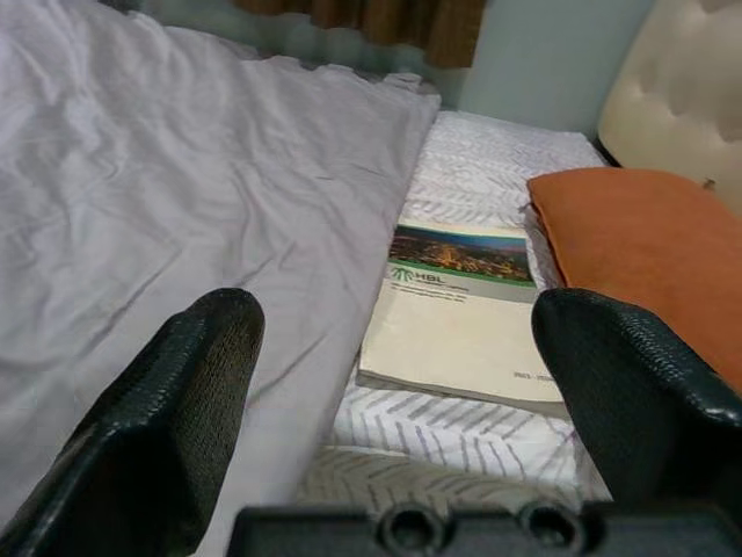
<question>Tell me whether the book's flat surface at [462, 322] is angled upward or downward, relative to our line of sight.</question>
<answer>up</answer>
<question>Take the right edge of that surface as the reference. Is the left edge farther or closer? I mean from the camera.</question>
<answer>closer</answer>
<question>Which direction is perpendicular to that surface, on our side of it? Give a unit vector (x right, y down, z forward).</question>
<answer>[0.18, -0.77, -0.61]</answer>
